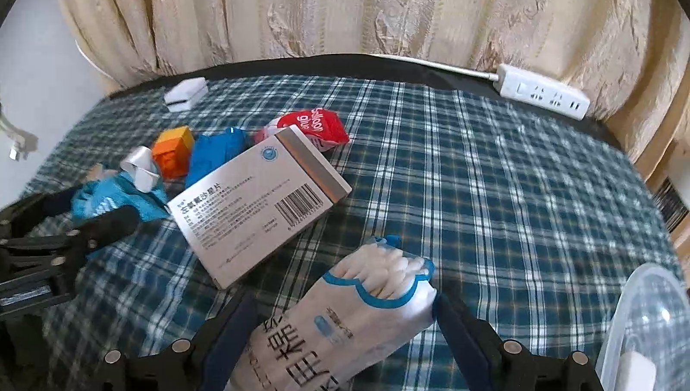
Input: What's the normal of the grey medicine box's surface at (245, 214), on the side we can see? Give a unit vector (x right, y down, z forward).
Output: x=0.18, y=-0.37, z=-0.91
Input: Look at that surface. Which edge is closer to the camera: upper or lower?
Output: Lower
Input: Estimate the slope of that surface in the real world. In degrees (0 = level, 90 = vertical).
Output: 23 deg
